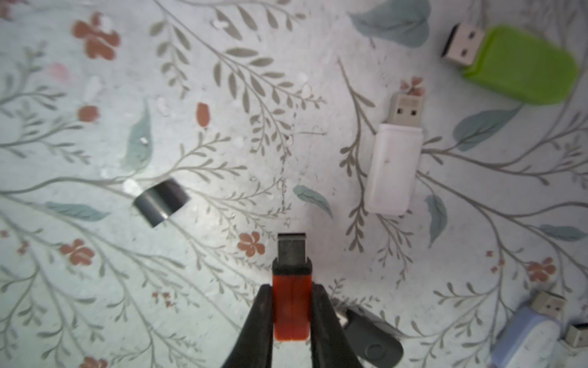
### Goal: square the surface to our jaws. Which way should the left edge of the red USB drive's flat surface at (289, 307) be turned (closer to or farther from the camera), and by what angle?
turn it farther from the camera by 4°

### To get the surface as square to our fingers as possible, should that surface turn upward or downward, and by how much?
turn it downward by 16°

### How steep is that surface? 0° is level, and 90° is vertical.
5°

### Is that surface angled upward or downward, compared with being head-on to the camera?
downward

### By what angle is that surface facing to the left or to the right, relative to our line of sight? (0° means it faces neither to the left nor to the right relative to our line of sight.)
to the right by 5°

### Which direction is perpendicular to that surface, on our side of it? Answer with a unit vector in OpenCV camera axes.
x=0.08, y=0.19, z=-0.98

